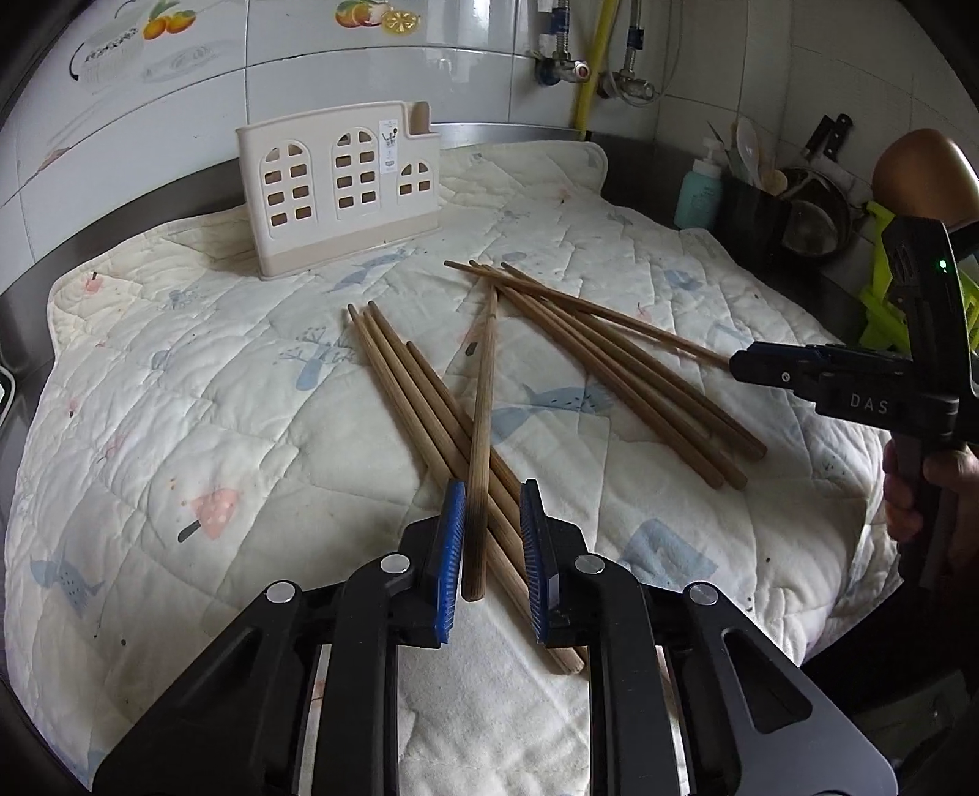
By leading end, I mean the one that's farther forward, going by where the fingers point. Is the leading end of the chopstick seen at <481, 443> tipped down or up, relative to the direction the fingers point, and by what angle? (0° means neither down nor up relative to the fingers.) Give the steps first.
Ends: upper <493, 283>; lower <470, 601>
Axis, lower to upper (right, down, forward): [0.04, -0.68, 0.74]
Fingers: [0.00, -0.27, 0.96]
Result: 27° up.
